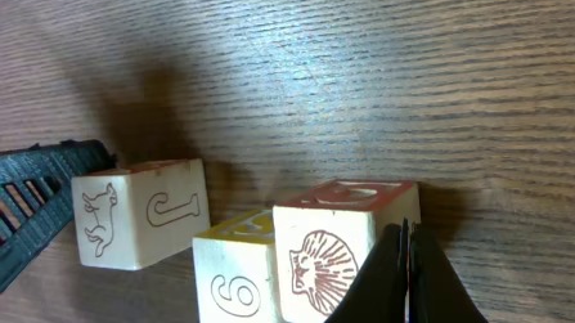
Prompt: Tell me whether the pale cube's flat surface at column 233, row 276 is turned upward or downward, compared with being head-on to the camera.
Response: Down

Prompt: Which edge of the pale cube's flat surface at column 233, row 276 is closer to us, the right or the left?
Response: Right

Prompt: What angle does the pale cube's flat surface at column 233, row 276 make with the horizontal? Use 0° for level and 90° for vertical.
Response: 1°

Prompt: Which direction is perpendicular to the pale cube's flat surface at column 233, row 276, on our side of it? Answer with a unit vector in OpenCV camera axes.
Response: x=-0.60, y=0.17, z=-0.78

